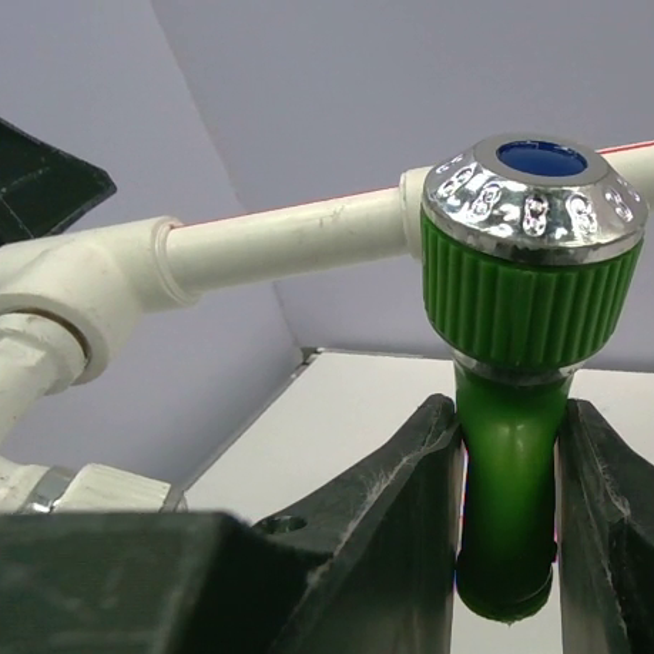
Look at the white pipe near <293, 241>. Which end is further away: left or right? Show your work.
Ends: right <406, 221>; left <168, 265>
Axis, left to right (right, down, forward): [0.92, -0.17, -0.36]
Result: left

